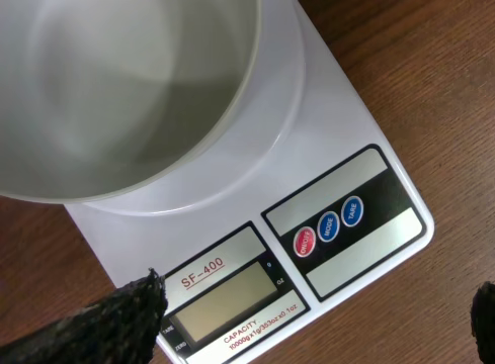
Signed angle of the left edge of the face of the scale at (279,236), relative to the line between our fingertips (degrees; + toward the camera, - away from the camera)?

5

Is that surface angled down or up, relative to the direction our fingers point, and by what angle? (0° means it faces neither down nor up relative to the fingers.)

Up by 23 degrees.

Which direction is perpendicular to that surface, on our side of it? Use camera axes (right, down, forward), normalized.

x=-0.14, y=0.06, z=-0.99

